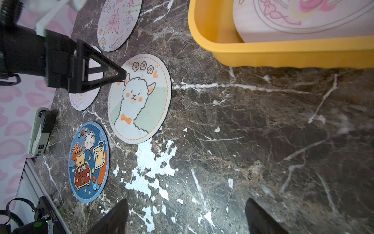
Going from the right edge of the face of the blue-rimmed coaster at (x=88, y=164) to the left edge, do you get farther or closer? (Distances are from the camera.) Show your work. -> Normal (right, down, forward): (-0.44, -0.12, -0.89)
Result: farther
